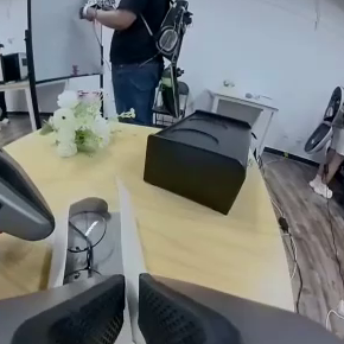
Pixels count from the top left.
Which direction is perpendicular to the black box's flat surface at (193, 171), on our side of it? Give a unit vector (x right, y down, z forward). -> [-0.38, 0.40, -0.83]
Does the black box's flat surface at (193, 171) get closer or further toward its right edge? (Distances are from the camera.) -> Closer.
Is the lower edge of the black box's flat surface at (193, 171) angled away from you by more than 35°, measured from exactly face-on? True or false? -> False.
